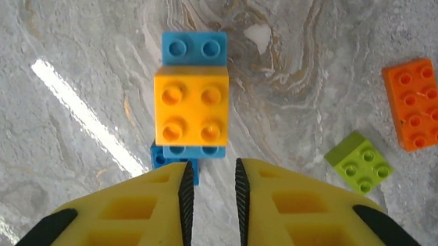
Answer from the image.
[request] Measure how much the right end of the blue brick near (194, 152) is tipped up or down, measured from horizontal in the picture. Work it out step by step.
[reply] Ends: right (225, 152); left (162, 152)
Result: 0 deg
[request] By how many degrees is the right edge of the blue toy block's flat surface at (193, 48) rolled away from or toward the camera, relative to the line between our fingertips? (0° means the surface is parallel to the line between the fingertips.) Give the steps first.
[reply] Normal (right, down, forward): [0.01, 0.19, -0.98]
Line between the fingertips: [1.00, -0.02, 0.02]
Result: 1 deg toward
